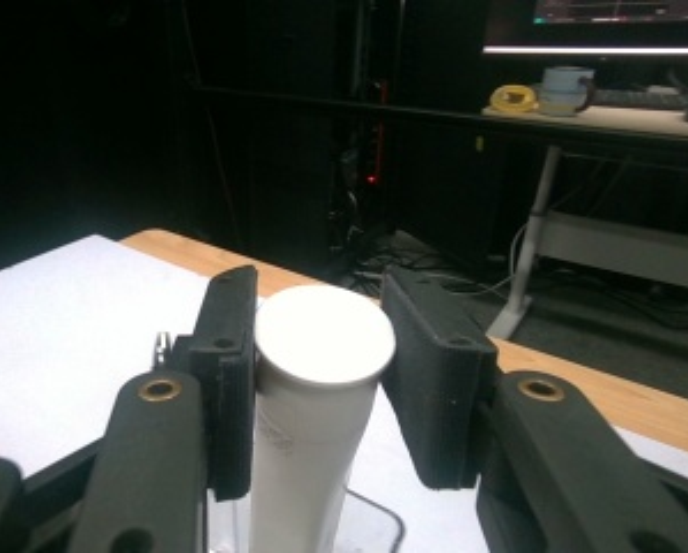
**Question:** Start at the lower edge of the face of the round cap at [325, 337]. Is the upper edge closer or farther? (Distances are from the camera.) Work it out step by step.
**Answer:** Normal (right, down, forward): (0.20, -0.79, -0.58)
Result: farther

